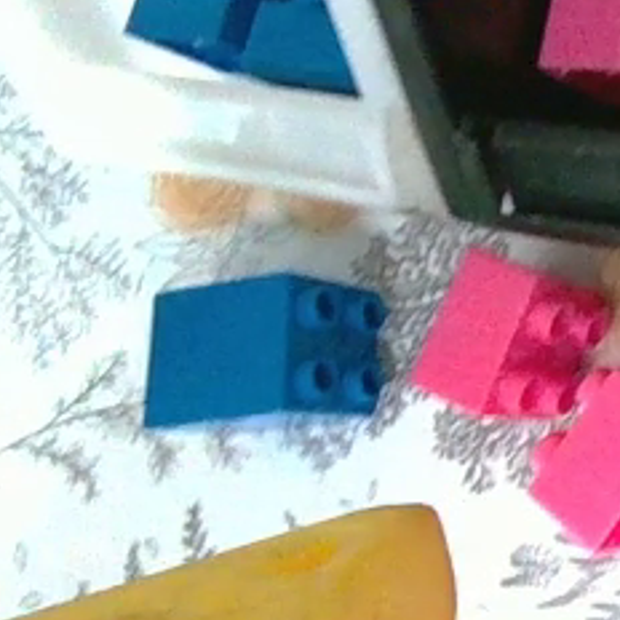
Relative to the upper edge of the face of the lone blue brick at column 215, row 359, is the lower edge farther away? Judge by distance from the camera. no
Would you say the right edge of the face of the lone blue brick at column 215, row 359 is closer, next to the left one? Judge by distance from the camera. yes
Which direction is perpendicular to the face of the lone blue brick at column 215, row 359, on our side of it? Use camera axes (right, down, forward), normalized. (-0.65, -0.15, -0.74)
